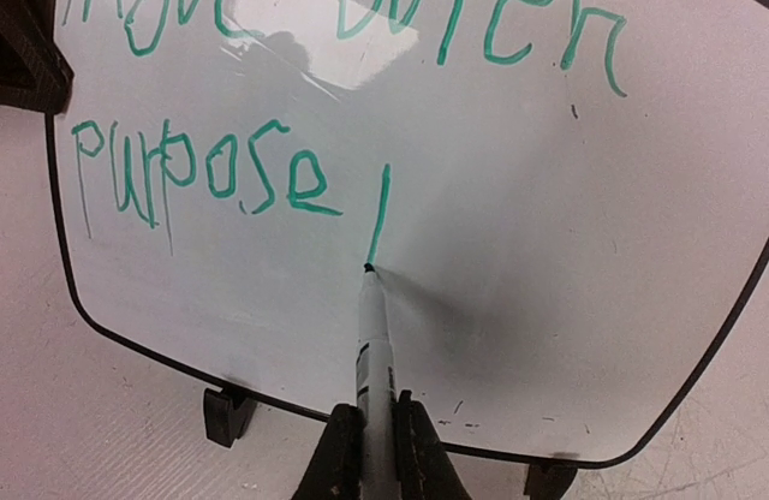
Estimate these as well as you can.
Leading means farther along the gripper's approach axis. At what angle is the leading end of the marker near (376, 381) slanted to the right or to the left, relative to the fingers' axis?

Left by 2 deg

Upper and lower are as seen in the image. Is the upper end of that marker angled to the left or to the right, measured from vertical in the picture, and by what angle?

Left by 3 deg

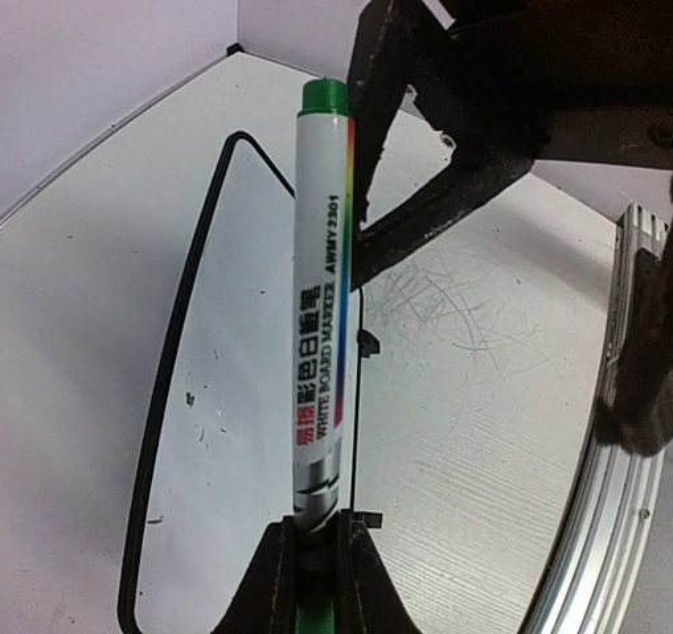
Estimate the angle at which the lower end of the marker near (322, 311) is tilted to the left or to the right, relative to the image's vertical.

Left by 2 deg

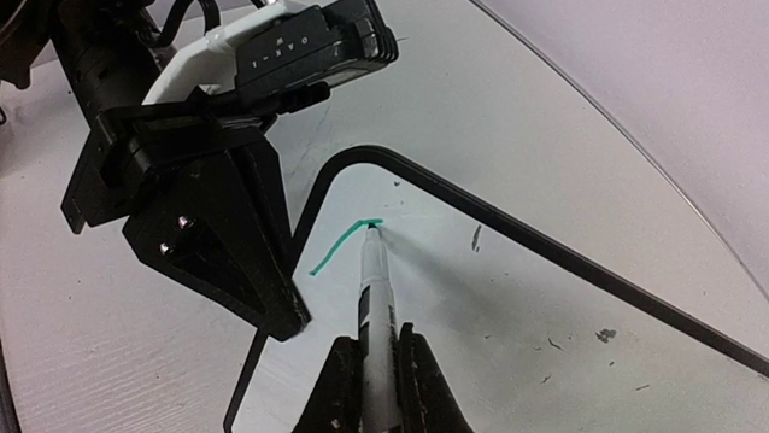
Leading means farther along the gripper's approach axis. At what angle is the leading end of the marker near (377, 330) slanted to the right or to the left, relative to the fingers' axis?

Left by 2 deg

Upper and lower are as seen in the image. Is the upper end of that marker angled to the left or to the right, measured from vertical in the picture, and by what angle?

Left by 3 deg

